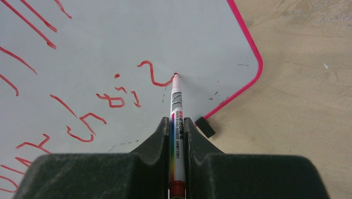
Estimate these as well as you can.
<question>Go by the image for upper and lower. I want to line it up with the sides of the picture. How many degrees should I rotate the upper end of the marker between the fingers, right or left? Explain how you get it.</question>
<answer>Ends: upper (175,73); lower (177,198)
Result: turn it right by 1°</answer>
